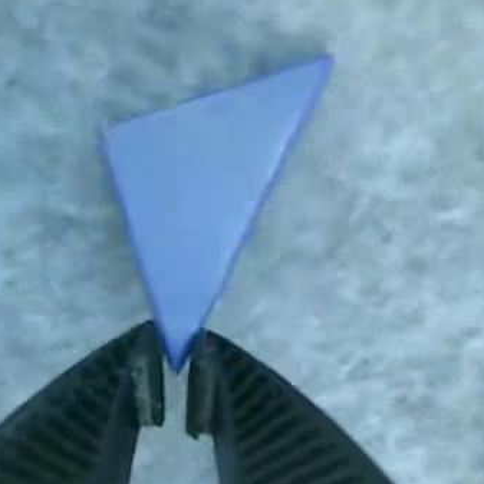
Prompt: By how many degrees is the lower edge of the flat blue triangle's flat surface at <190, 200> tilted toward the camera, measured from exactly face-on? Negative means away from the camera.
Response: -2

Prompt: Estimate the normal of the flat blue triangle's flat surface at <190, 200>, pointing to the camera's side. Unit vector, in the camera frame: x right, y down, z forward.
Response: x=-0.01, y=0.09, z=-1.00

